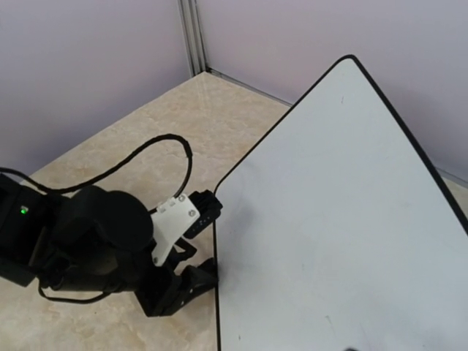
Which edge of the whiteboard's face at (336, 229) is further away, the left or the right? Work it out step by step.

Normal (right, down, forward): [-0.79, -0.42, -0.44]
Result: Left.

